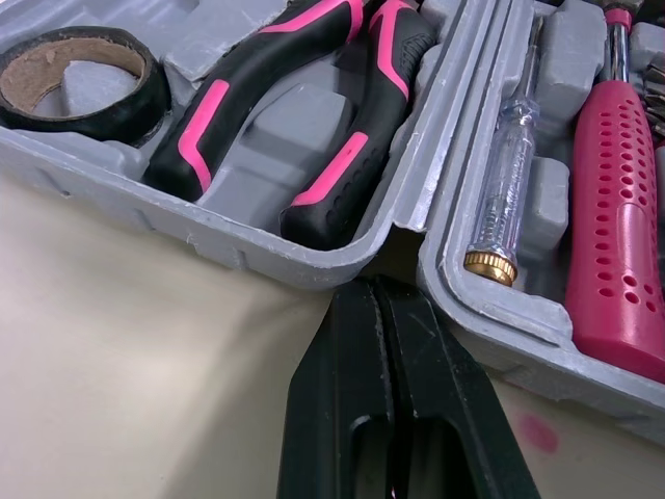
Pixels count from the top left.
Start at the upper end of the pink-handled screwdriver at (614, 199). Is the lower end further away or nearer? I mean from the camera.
nearer

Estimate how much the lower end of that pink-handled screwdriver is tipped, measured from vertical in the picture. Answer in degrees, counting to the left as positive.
-2

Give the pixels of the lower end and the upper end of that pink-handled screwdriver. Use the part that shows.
(619, 376) and (609, 9)

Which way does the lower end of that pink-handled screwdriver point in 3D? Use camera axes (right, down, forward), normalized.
(-0.36, 0.76, -0.54)

